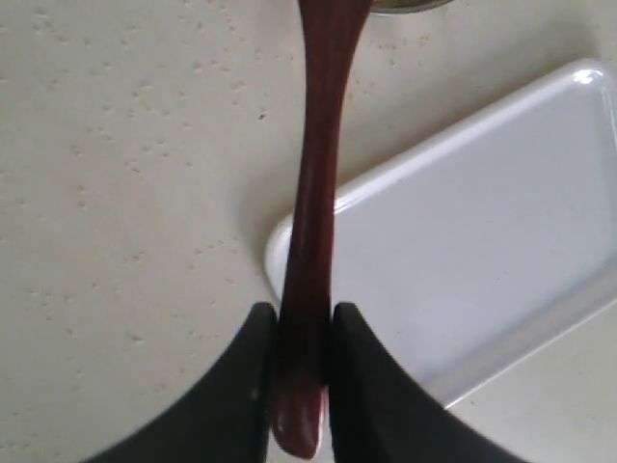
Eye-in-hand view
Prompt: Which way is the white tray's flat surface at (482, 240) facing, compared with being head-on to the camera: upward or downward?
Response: downward

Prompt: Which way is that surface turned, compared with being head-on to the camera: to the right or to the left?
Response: to the right

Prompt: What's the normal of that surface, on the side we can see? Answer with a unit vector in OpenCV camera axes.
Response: [0.30, 0.33, -0.89]

